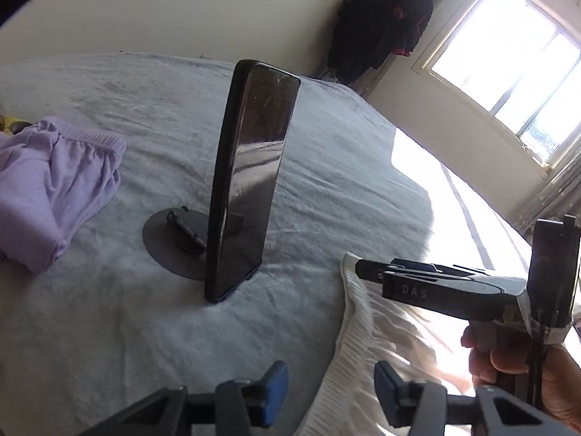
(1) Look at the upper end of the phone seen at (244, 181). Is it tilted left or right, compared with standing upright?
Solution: Left.
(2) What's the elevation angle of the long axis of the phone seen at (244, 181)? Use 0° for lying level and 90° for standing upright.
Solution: 70 degrees.
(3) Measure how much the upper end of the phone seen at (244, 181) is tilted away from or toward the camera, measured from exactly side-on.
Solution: 15 degrees toward the camera.
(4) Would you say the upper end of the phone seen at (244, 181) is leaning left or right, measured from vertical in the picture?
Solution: Right.
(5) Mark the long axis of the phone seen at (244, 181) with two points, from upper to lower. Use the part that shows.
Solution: (273, 63) and (226, 303)
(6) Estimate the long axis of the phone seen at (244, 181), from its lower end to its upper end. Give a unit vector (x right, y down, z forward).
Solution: (0.21, -0.93, -0.30)
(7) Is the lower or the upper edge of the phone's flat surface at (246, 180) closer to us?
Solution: The upper edge.
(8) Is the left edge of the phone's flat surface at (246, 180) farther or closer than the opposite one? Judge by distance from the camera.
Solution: Closer.
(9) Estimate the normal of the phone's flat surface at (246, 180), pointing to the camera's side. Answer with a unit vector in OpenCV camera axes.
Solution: (0.89, 0.31, -0.32)
